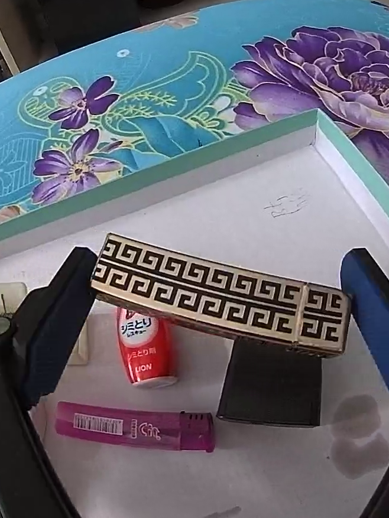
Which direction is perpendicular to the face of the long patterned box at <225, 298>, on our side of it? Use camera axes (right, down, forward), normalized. (-0.04, -0.35, -0.94)
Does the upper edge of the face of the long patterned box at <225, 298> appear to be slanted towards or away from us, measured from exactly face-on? Away.
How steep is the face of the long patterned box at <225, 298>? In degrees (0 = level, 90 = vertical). 10 degrees.
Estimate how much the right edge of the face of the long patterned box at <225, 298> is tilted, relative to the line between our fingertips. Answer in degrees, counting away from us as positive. 0
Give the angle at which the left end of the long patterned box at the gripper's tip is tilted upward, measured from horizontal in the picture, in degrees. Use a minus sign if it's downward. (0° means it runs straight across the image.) 14
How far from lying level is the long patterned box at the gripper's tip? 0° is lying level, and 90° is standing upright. 10 degrees.
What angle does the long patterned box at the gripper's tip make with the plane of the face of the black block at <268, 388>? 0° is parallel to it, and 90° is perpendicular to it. 9 degrees.
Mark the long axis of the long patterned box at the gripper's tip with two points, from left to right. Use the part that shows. <96, 260> and <350, 326>
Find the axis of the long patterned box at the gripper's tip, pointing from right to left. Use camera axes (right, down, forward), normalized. (-0.95, -0.26, 0.14)
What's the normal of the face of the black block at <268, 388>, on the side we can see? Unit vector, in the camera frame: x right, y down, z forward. (-0.17, -0.47, -0.86)
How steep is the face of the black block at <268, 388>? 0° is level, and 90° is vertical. 4 degrees.
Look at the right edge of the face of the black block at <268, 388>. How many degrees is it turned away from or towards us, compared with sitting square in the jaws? 7 degrees towards.
